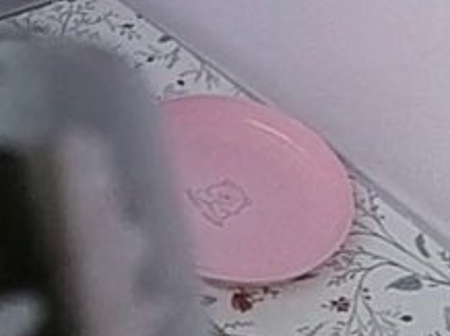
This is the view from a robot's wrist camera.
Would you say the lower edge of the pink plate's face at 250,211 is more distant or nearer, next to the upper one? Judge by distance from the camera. Nearer
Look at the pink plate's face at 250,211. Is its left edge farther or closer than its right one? Closer
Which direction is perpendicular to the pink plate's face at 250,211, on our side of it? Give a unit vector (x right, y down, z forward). (0.17, -0.72, -0.67)
